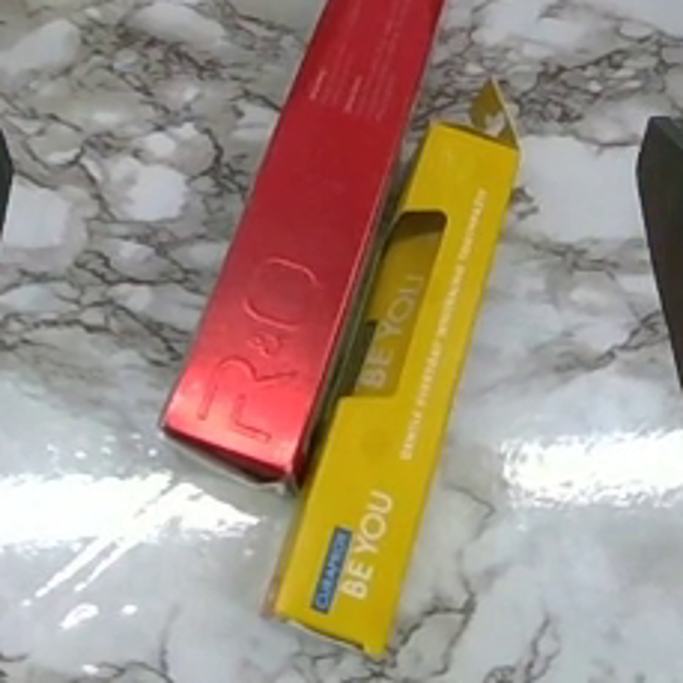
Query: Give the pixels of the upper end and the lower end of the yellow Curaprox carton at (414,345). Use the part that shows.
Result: (492,84) and (326,636)
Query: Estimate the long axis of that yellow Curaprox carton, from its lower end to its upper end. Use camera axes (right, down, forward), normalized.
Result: x=0.32, y=-0.92, z=0.22
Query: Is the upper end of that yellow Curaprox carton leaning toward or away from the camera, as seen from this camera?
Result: Away from the camera.
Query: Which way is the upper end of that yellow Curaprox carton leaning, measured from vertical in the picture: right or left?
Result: Right.
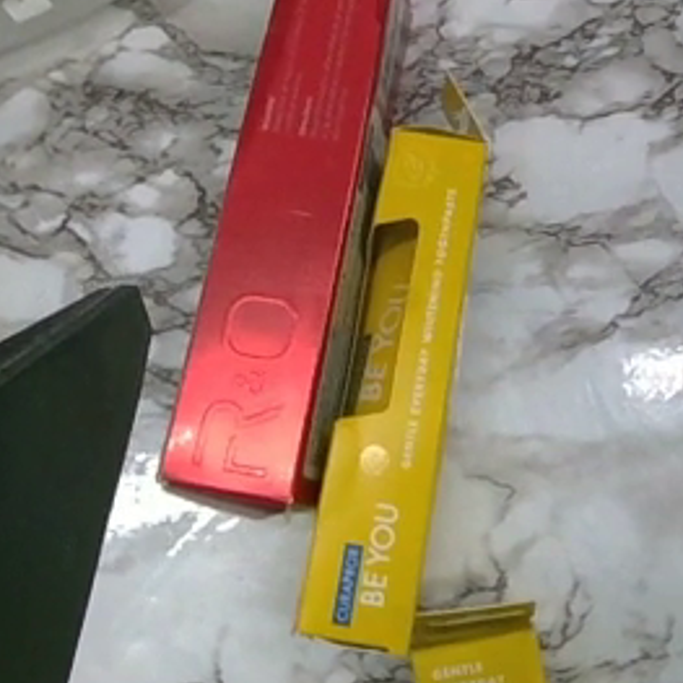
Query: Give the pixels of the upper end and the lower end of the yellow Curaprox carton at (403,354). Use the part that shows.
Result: (448,83) and (354,647)
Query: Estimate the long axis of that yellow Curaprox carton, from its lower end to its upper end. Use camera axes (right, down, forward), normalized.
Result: x=0.18, y=-0.97, z=0.14
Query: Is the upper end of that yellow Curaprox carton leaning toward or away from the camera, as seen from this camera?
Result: Away from the camera.
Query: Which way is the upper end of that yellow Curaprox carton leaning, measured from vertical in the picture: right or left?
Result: Right.
